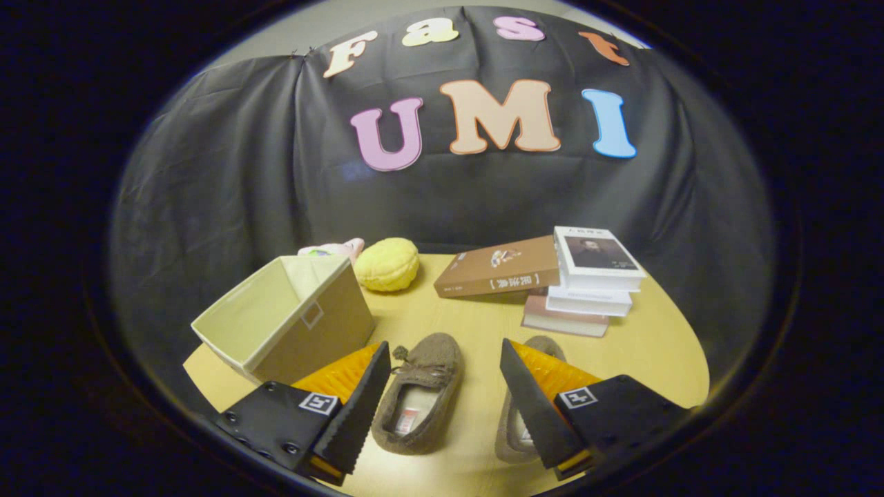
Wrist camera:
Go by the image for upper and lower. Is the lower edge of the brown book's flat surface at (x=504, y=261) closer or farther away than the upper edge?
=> Closer.
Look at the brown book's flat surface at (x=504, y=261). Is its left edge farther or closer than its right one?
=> Farther.
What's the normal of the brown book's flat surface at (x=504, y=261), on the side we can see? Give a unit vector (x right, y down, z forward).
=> [-0.37, -0.88, -0.29]
